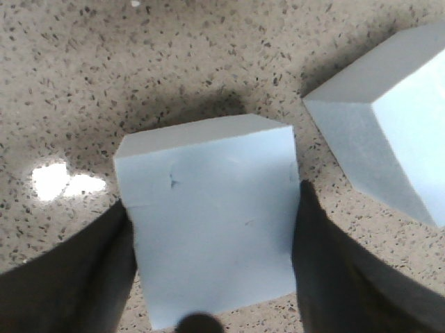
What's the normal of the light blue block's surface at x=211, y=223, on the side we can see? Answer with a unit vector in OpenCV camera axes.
(0.20, 0.23, -0.95)
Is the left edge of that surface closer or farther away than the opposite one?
closer
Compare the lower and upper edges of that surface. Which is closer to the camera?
upper
